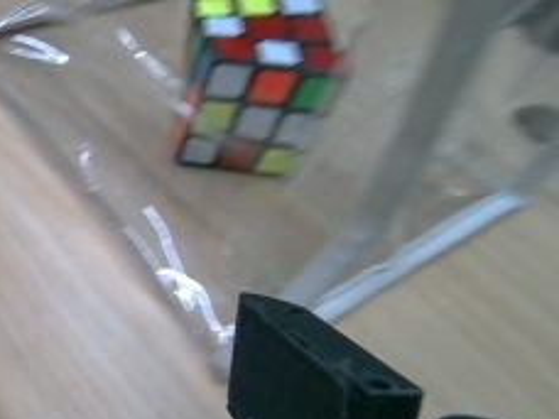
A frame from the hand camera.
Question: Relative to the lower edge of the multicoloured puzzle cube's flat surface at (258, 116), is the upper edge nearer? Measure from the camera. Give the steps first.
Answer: Normal (right, down, forward): x=0.16, y=0.72, z=-0.67
Result: yes

